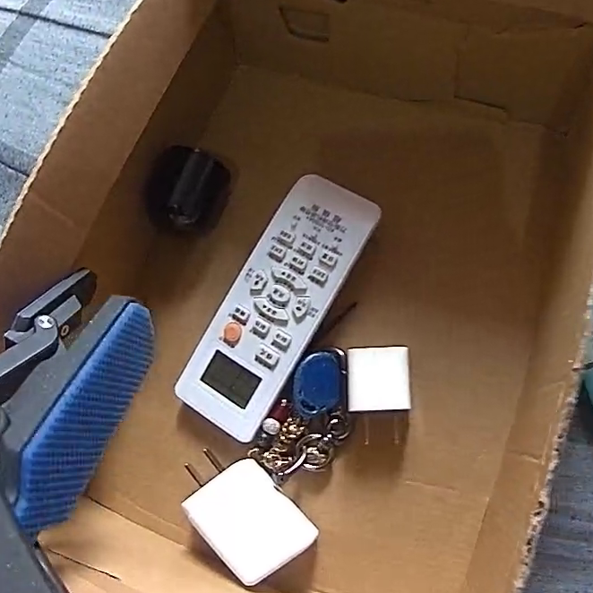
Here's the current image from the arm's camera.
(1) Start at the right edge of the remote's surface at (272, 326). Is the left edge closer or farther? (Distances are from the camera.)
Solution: farther
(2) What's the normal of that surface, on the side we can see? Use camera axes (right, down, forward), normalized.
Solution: x=-0.28, y=-0.15, z=-0.95
